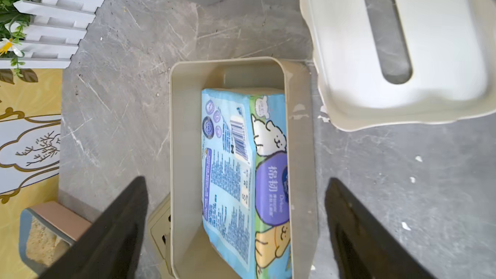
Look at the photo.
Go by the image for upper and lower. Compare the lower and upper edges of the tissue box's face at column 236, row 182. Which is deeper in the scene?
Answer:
Lower
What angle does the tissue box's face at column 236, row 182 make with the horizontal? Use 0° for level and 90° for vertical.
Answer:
23°
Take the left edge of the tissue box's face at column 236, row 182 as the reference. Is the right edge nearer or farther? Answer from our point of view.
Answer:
Nearer
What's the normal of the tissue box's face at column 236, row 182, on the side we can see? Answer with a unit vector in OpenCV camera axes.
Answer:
x=-0.76, y=0.16, z=-0.63
